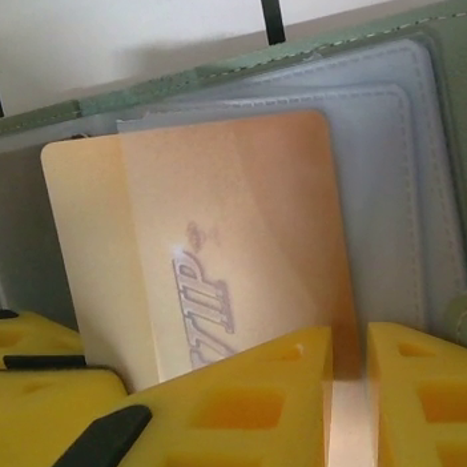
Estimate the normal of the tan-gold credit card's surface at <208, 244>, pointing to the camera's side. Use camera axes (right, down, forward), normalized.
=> x=-0.50, y=0.29, z=-0.82
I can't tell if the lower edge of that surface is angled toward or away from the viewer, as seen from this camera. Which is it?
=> away
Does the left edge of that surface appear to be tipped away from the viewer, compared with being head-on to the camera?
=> yes
